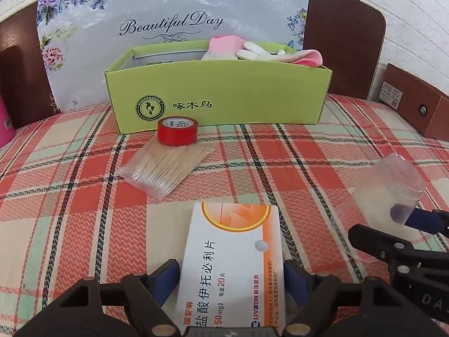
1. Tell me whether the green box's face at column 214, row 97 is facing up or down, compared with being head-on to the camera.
Down
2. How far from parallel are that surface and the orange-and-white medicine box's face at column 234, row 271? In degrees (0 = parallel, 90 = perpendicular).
89 degrees
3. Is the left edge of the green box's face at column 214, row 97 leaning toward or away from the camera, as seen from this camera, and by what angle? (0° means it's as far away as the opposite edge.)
Toward the camera by 8 degrees
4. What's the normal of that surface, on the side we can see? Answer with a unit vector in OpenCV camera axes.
[0.16, 0.67, -0.72]
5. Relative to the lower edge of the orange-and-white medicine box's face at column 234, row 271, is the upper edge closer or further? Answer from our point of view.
Further
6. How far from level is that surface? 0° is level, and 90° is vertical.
2 degrees
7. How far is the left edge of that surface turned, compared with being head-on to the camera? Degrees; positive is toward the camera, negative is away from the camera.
3
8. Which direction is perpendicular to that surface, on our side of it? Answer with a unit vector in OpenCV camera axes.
[0.02, -0.75, -0.66]
